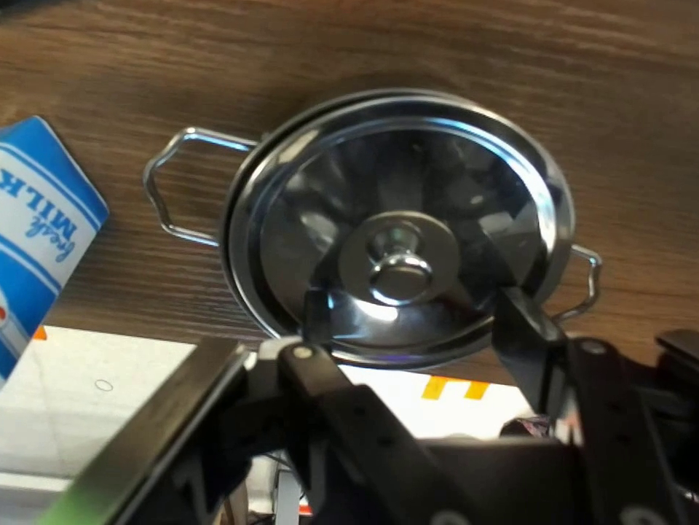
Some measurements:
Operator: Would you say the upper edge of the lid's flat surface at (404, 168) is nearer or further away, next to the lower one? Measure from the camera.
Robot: nearer
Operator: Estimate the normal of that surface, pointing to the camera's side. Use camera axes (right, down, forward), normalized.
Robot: x=0.05, y=0.58, z=-0.81
